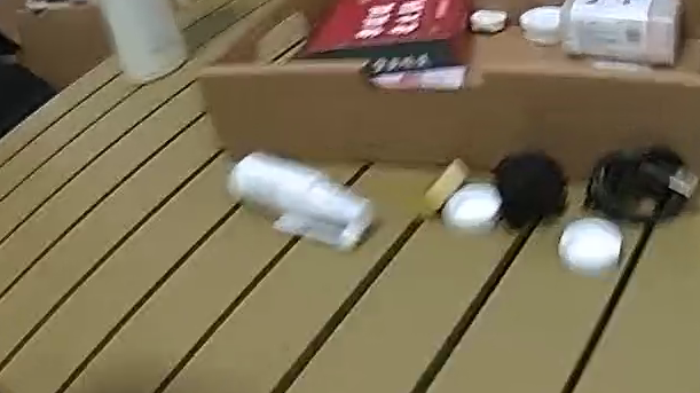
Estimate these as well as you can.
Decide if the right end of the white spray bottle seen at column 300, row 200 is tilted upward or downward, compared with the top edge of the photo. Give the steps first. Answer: Ends: right column 369, row 234; left column 232, row 167
Result: Down
